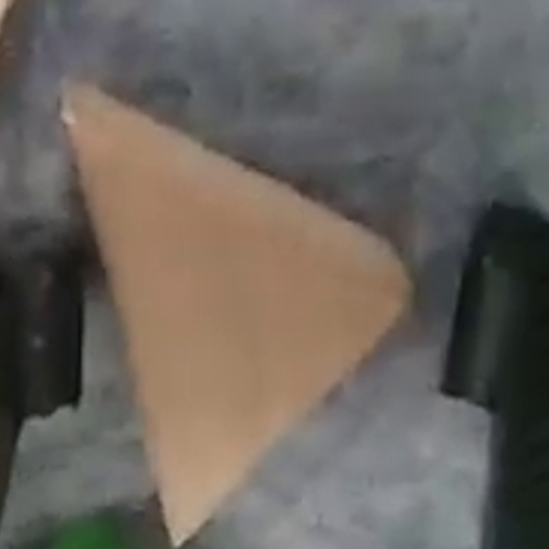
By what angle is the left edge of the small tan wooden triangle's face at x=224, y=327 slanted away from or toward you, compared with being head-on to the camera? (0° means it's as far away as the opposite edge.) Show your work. Normal (right, down, forward): x=0.08, y=0.52, z=-0.85
Result: toward by 3 deg
